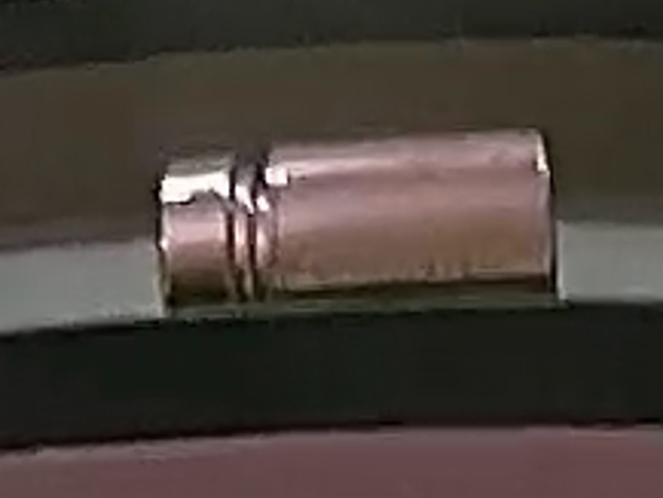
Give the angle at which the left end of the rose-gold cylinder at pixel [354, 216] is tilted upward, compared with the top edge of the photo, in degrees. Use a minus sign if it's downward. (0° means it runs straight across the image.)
-6

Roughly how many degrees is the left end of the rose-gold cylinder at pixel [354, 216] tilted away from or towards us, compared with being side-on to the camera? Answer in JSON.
{"direction": "away", "degrees": 2}

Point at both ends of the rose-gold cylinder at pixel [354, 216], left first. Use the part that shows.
[156, 241] and [553, 199]

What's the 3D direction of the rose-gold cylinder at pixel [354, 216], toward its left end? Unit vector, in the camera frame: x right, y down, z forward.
x=-0.99, y=0.10, z=0.05

